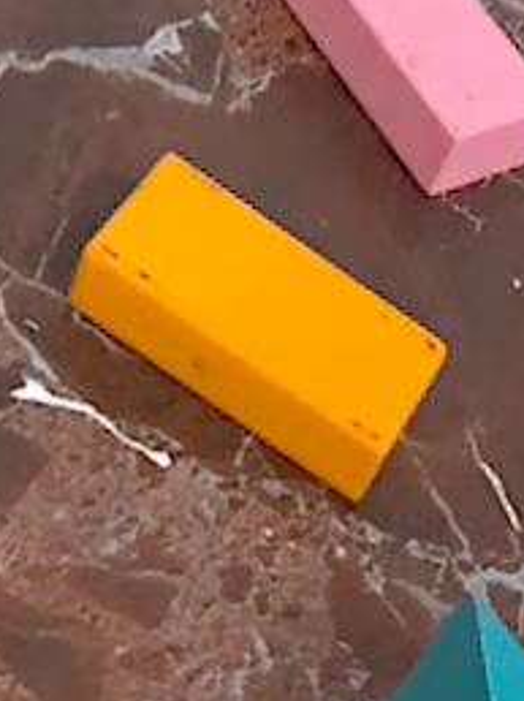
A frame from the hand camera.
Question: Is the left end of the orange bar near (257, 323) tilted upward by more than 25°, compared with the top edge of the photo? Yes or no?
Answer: yes

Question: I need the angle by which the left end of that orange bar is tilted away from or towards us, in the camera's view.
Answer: away from us by 6°

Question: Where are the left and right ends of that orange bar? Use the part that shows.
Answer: (106, 214) and (406, 429)

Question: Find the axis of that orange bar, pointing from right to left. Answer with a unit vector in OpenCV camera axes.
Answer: (-0.83, -0.55, 0.10)

